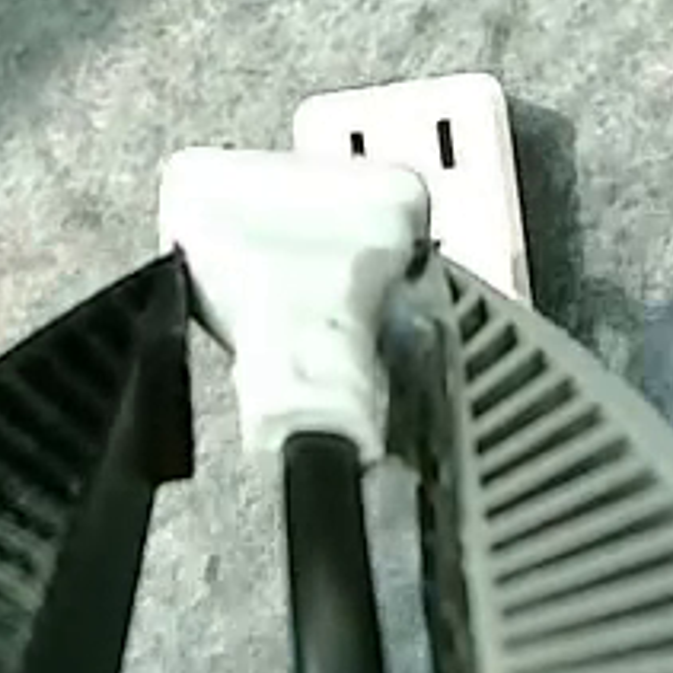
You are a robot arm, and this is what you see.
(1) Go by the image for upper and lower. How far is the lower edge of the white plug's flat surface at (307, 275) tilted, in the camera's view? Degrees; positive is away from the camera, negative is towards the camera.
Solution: -45
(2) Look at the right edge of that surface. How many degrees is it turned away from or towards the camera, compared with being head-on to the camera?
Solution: towards by 3°
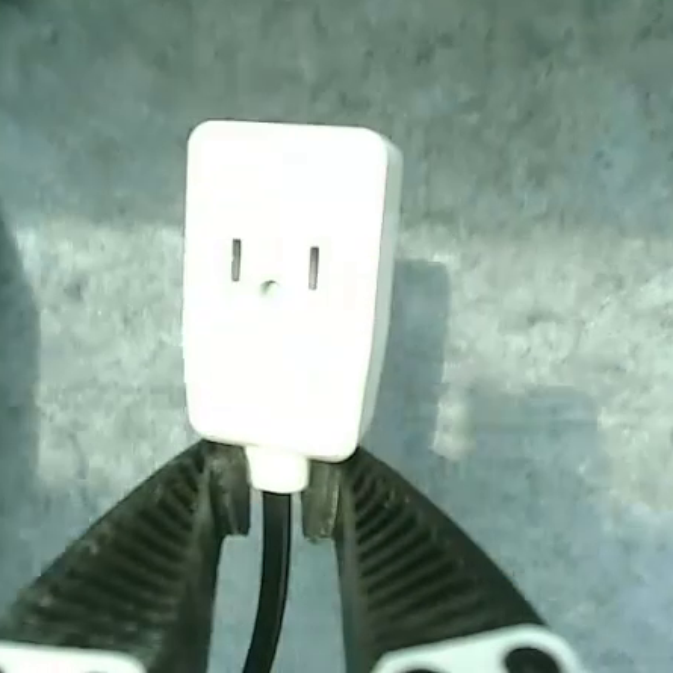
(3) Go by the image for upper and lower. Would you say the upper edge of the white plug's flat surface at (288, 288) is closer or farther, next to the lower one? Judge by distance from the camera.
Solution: closer
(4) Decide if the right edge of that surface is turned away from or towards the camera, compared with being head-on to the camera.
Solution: towards
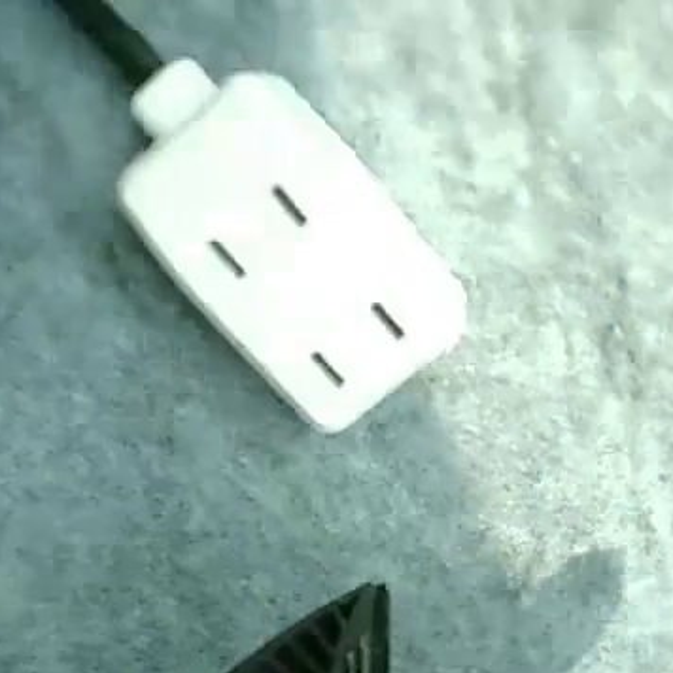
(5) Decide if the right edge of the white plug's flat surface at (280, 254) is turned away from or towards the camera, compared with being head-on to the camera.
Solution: towards
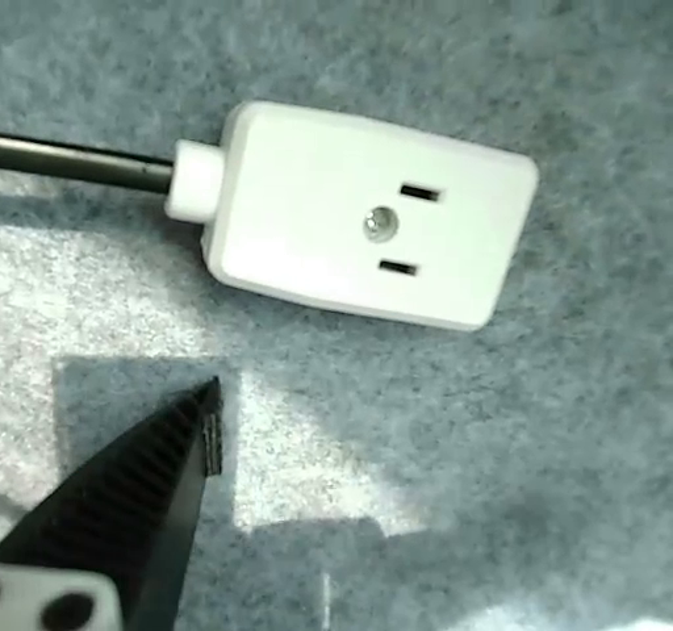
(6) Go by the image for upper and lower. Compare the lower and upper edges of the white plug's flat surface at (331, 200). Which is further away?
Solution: lower
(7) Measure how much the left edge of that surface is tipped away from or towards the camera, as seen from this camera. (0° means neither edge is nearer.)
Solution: towards by 16°
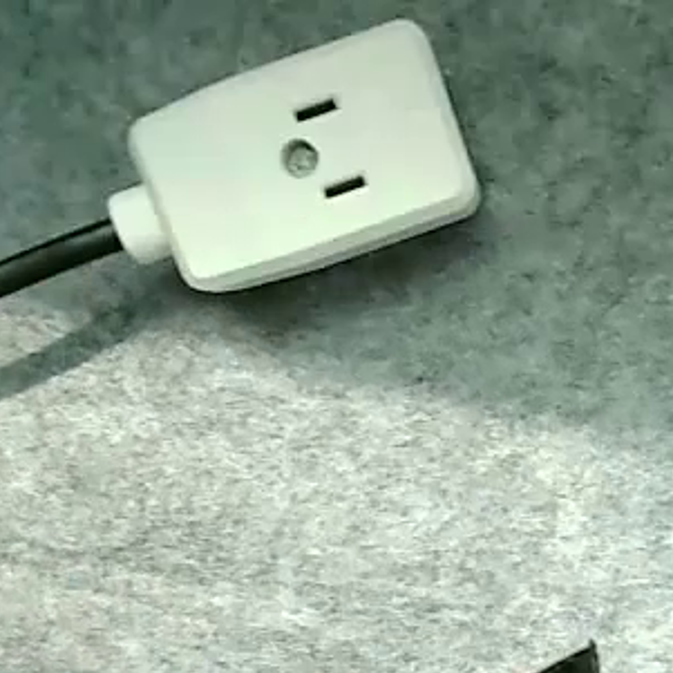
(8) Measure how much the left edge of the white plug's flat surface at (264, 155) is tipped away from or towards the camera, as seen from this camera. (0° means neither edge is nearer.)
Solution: away by 16°
